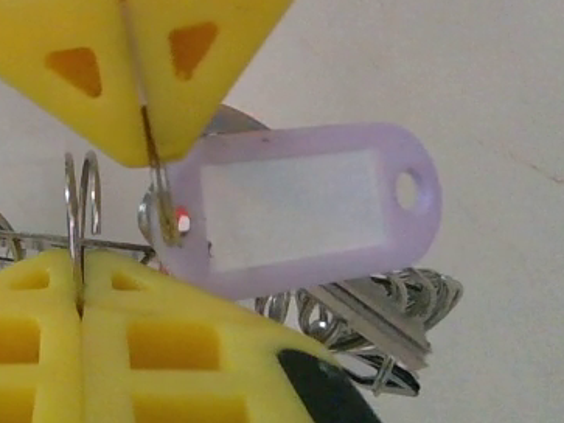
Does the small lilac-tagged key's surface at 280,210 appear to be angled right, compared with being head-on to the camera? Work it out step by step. Normal (right, down, forward): (0.38, 0.08, -0.92)
Result: yes
